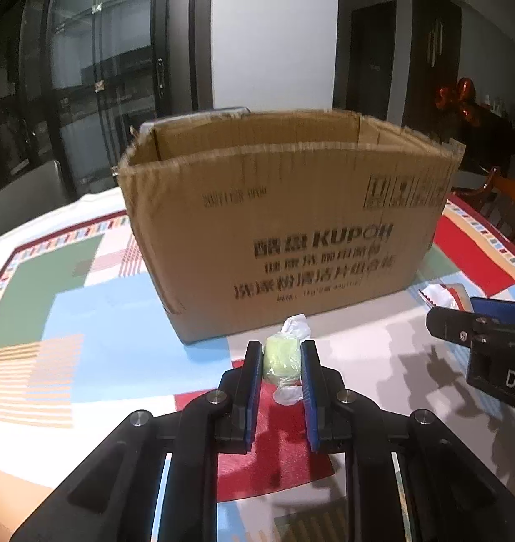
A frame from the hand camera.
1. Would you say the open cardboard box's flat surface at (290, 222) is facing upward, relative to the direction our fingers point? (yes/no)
no
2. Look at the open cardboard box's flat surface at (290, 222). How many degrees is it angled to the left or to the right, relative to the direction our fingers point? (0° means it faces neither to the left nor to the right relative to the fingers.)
right by 20°
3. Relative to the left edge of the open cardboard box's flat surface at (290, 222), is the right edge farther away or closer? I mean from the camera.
farther away
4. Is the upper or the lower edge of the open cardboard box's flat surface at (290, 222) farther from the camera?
lower
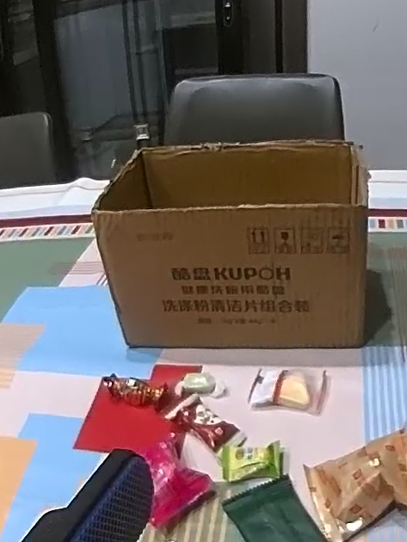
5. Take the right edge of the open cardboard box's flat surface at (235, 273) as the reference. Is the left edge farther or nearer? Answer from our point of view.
farther
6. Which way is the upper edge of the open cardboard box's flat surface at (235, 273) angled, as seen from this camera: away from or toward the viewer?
toward
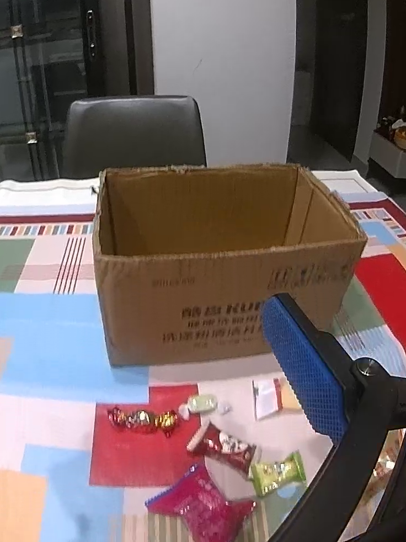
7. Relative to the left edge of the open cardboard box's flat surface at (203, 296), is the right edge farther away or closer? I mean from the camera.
farther away
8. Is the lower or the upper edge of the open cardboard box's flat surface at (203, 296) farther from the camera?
lower
